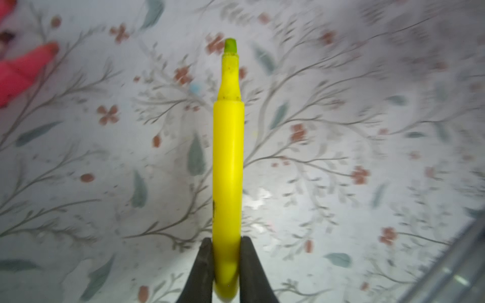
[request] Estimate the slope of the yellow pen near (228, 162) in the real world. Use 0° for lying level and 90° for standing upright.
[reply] 7 degrees
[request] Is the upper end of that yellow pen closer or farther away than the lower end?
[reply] closer
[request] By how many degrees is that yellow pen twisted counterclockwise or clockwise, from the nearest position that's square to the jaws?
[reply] CW by 1 degree
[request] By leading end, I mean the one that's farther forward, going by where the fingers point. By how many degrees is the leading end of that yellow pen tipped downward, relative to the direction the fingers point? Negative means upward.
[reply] -69
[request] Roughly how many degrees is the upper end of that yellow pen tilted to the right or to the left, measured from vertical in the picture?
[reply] right by 1 degree
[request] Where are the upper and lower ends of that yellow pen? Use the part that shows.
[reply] (230, 38) and (225, 301)
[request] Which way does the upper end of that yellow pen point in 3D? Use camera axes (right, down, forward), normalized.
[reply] [0.03, -0.99, -0.10]
